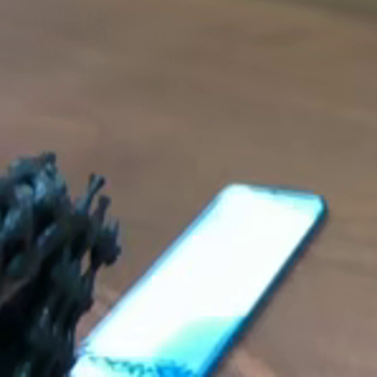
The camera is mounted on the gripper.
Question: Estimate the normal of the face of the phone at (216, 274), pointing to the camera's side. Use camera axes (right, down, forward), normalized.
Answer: [-0.20, -0.82, -0.54]

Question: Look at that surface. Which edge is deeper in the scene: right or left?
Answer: the left edge

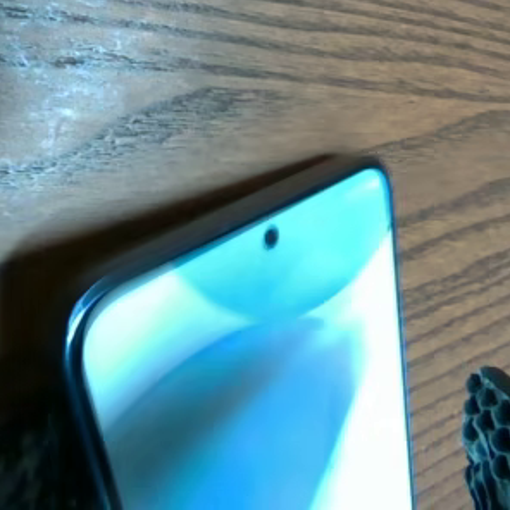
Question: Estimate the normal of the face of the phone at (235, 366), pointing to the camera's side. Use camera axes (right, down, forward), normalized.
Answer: [0.62, 0.15, -0.77]

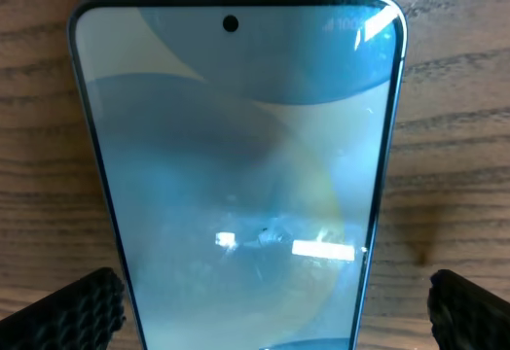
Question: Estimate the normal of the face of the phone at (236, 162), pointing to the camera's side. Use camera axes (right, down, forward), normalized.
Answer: [-0.06, 0.41, -0.91]

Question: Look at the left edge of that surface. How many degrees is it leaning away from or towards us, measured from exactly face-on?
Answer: away from us by 7 degrees

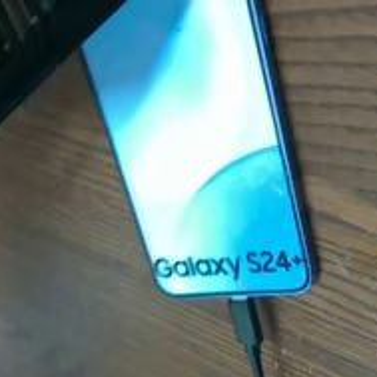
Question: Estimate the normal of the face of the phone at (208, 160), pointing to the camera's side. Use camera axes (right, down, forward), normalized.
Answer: [-0.66, 0.26, -0.70]

